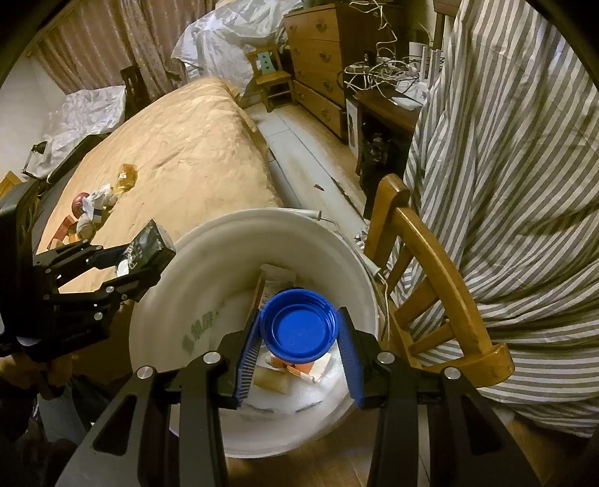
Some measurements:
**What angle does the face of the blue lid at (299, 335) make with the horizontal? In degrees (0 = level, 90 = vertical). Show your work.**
Normal (right, down, forward): x=-0.05, y=-0.58, z=-0.81
Up: x=-0.19, y=-0.54, z=-0.82
Result: 8 degrees

